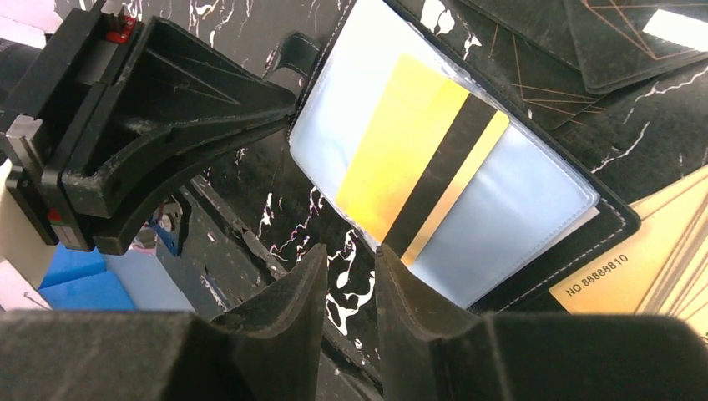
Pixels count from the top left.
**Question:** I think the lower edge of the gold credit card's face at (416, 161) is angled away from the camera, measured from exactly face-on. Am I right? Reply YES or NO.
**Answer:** YES

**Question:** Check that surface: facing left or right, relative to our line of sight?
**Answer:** left

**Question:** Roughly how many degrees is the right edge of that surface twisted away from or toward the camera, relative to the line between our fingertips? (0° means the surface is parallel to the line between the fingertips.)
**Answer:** 40° toward the camera

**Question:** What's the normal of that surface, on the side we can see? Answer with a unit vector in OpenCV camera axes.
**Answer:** [-0.63, 0.23, -0.74]

